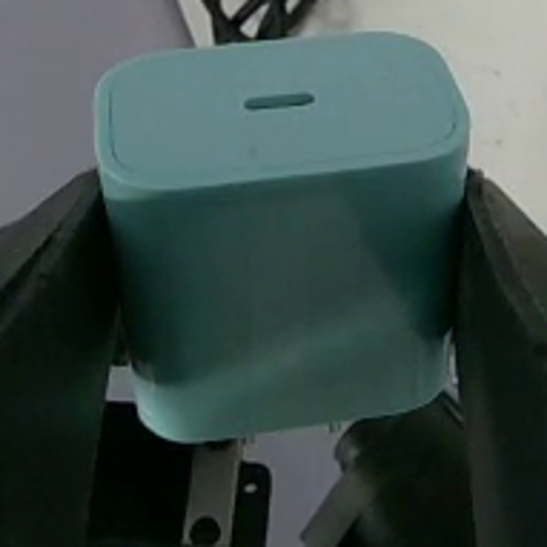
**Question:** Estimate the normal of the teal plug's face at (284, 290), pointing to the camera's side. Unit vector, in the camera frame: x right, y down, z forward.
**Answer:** [0.11, 0.66, -0.74]

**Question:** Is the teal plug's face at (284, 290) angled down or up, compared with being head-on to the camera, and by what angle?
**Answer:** Down by 43 deg.

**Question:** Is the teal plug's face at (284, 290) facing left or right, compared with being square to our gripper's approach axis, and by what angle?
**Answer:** Right by 9 deg.

